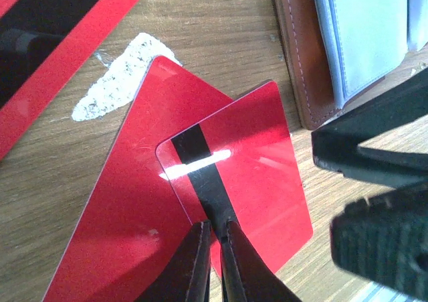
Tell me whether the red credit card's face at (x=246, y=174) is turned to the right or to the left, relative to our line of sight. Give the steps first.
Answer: Normal (right, down, forward): [0.52, 0.21, -0.83]
Result: Right.
